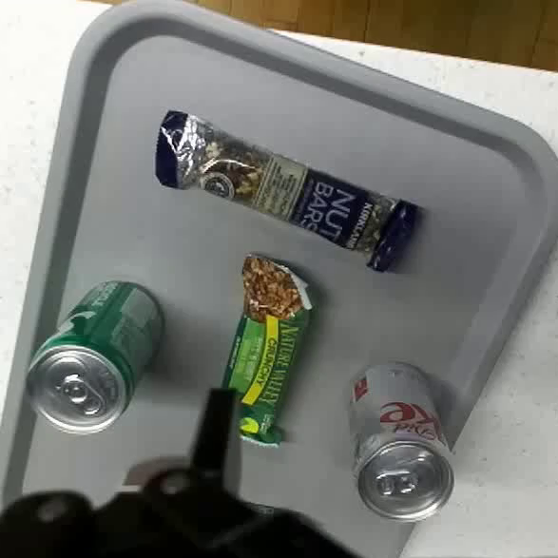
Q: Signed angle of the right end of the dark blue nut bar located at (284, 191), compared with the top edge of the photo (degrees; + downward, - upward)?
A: 22
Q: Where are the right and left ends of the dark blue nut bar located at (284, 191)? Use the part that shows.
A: (408, 242) and (156, 138)
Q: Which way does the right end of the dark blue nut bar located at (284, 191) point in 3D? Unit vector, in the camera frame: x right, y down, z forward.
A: x=0.93, y=0.37, z=0.03
